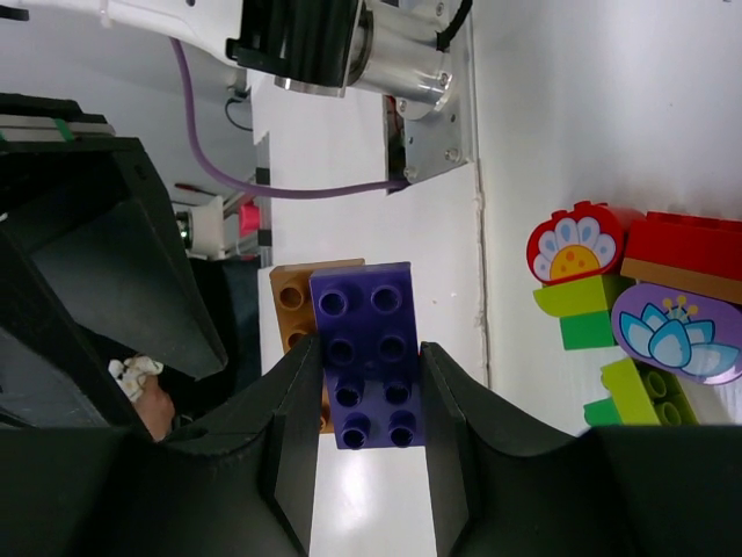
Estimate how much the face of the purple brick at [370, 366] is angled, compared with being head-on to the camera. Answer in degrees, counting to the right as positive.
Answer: -6
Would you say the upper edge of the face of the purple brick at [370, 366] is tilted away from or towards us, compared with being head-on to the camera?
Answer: Towards.
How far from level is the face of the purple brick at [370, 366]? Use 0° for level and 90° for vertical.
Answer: 55 degrees.
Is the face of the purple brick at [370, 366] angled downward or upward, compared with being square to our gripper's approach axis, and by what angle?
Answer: 33 degrees up.
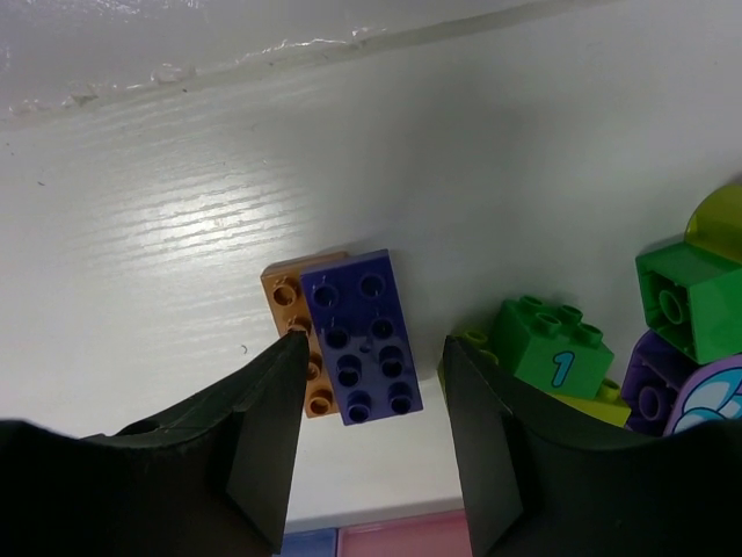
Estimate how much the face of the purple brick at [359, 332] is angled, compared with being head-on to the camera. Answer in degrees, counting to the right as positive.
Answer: 0
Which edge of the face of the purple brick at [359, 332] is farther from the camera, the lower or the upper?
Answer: Lower.
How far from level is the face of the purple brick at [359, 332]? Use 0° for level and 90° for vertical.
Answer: 2 degrees.
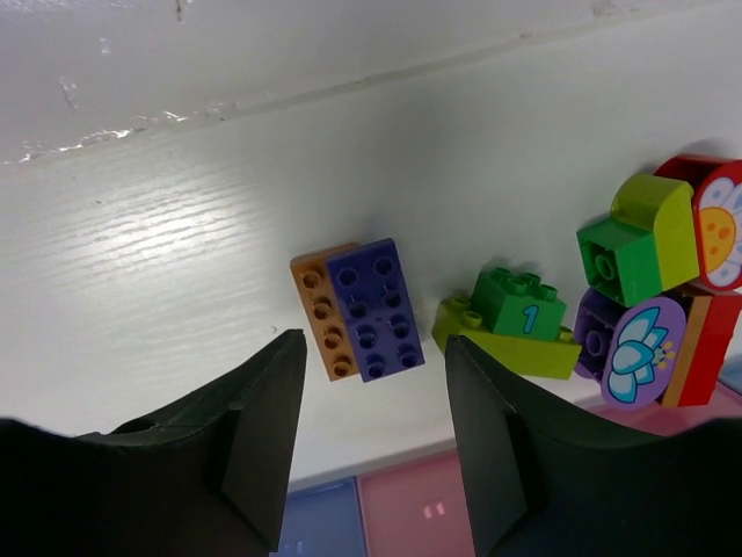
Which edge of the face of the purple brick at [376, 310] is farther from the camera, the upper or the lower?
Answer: Lower.
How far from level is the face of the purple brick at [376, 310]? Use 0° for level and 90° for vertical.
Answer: 3 degrees.
